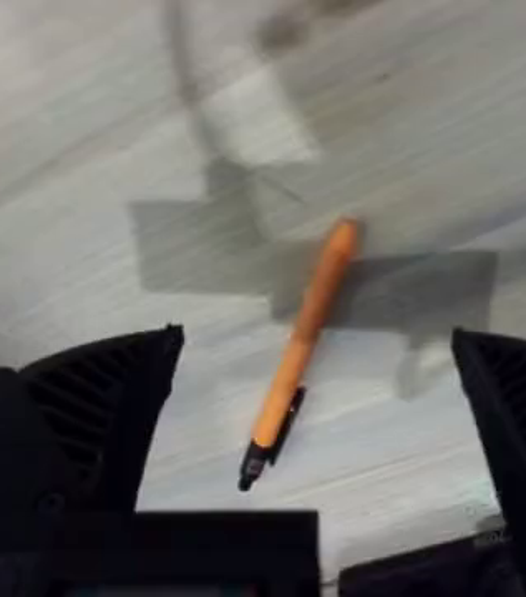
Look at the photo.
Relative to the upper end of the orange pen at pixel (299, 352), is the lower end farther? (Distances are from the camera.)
yes

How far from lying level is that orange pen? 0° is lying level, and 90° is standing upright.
2 degrees

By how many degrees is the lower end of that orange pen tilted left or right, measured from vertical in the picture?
left by 21 degrees

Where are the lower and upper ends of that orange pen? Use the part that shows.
(246, 492) and (349, 219)

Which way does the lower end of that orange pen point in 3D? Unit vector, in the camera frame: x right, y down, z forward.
[-0.27, 0.83, 0.49]

